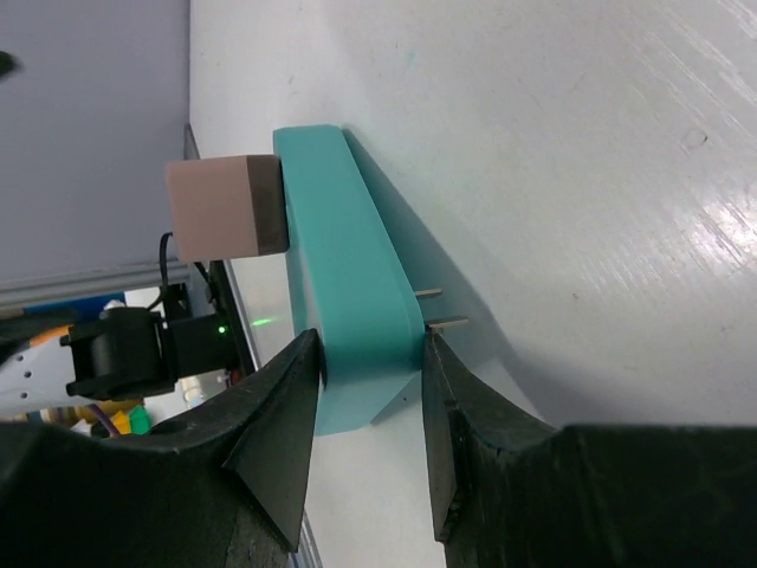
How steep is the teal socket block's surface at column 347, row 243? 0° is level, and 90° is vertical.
82 degrees.
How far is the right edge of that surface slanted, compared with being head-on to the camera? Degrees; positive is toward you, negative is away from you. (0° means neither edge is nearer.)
-4
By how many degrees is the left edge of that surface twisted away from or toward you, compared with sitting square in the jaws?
7 degrees toward.
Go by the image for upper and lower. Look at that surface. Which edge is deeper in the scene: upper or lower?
Upper.
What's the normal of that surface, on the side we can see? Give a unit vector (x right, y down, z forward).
[0.09, -0.68, -0.73]
